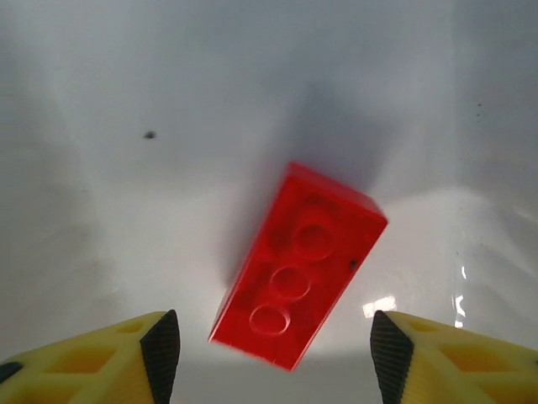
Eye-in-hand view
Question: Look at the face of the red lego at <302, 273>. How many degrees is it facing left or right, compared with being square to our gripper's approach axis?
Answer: 6° left

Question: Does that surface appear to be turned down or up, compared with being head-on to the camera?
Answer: down

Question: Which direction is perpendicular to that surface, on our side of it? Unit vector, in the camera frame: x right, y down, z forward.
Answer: [-0.12, 0.32, -0.94]

